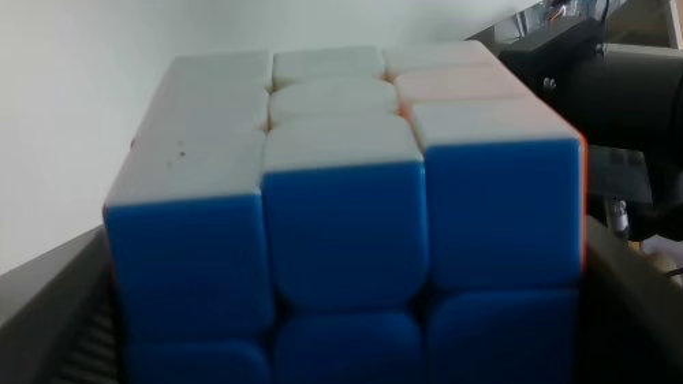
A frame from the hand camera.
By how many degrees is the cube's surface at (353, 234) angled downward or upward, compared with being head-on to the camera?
26° down.
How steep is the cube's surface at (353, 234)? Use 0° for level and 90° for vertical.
42°.
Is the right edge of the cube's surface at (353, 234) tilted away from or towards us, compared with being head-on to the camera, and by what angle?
4° away.
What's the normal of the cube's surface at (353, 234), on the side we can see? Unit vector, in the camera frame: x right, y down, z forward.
x=0.05, y=0.39, z=-0.92
